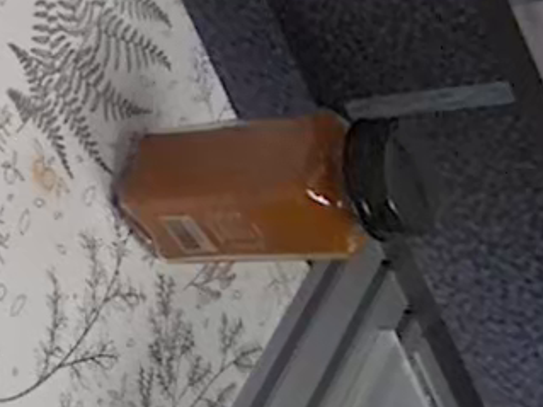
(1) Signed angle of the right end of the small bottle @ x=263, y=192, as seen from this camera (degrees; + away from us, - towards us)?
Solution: -28
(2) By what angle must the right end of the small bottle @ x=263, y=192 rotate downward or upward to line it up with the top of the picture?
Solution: turn it 5 degrees down
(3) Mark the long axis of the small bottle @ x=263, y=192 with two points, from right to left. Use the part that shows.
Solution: x=426, y=179 and x=118, y=203
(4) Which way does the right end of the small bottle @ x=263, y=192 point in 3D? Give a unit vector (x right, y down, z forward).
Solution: (0.89, -0.10, -0.45)
